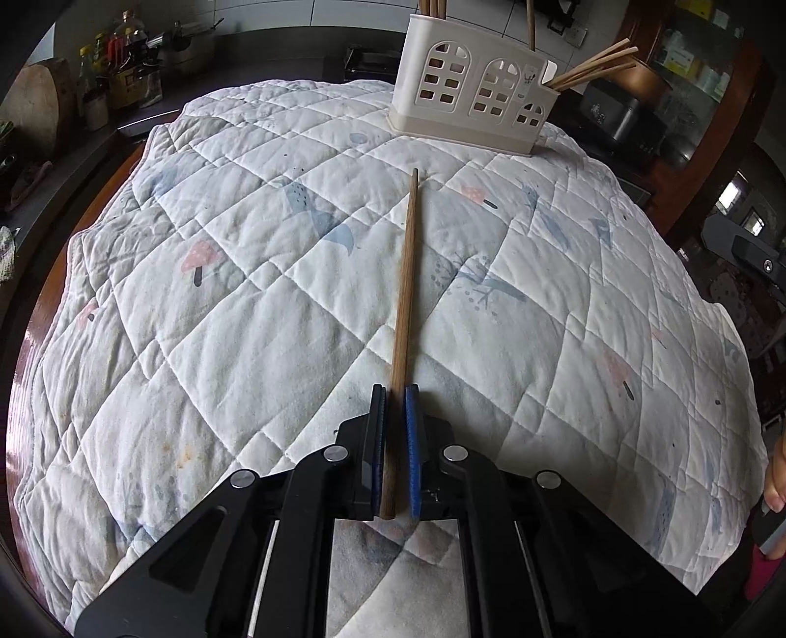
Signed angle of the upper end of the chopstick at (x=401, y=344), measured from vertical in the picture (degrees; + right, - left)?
5
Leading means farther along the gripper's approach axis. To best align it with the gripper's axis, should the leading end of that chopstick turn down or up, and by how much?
turn it down by 40 degrees
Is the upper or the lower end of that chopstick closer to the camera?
the lower end
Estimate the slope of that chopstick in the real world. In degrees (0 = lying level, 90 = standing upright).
0 degrees
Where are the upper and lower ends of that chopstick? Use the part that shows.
(x=414, y=168) and (x=386, y=519)
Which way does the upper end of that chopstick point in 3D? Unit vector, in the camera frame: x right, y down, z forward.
(0.09, -0.82, 0.56)
